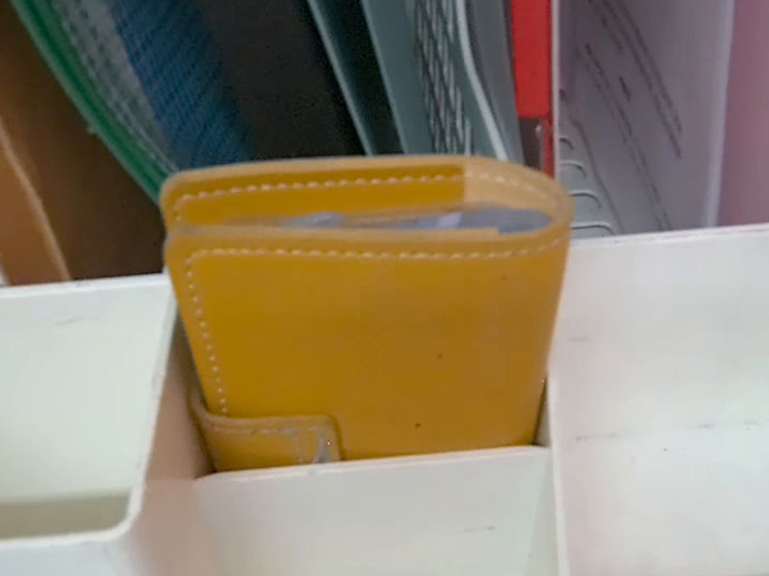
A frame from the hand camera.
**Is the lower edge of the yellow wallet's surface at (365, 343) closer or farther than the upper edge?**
Farther.

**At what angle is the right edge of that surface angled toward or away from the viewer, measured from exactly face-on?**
Toward the viewer by 4 degrees.

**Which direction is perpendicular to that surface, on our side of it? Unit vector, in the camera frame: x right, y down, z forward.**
[-0.03, 0.55, -0.83]

